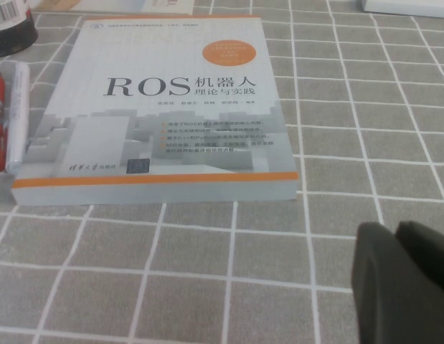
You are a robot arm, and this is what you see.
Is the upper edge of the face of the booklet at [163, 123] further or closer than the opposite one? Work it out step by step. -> Normal (right, down, forward): [0.00, -0.73, -0.68]
Result: further
